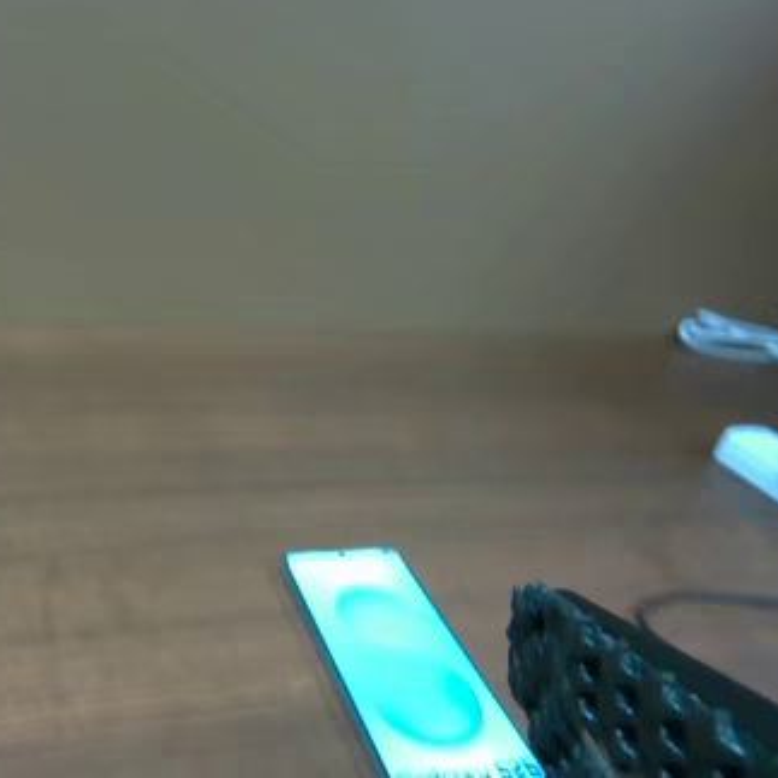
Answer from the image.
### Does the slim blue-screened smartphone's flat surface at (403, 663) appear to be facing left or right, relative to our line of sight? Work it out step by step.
Normal (right, down, forward): x=0.24, y=-0.87, z=-0.43
Result: right

